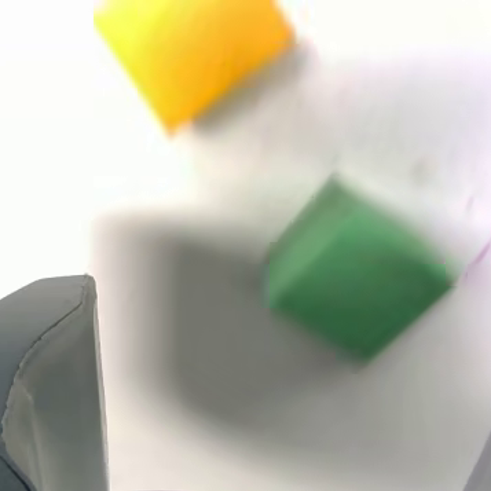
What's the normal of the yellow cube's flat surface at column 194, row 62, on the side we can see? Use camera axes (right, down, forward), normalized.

x=0.00, y=0.37, z=-0.93

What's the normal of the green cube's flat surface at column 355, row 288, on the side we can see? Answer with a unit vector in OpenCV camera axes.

x=0.03, y=0.31, z=-0.95

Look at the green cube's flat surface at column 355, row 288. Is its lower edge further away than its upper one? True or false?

true

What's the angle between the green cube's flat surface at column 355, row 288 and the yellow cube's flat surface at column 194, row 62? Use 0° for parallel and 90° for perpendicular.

4 degrees

